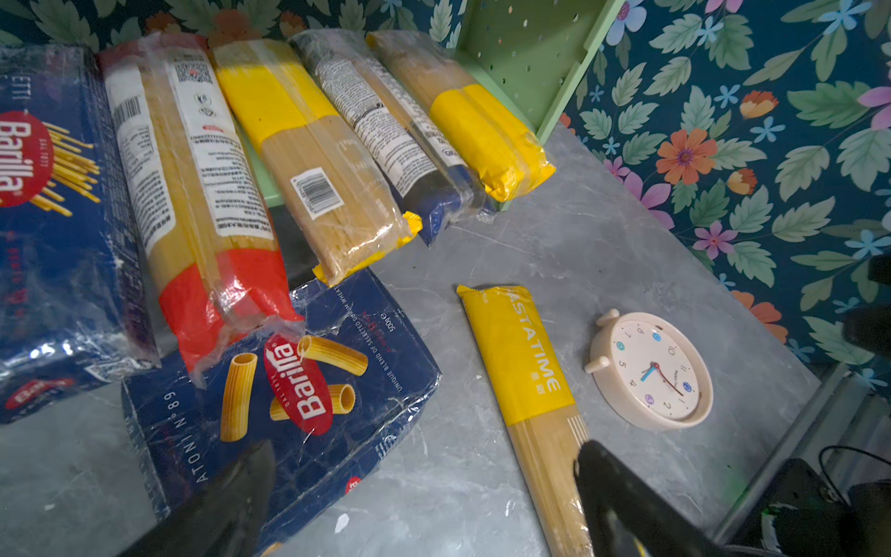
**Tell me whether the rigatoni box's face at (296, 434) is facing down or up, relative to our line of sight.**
up

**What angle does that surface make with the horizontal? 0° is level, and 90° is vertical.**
1°

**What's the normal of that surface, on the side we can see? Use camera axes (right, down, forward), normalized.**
[0.24, -0.55, -0.80]

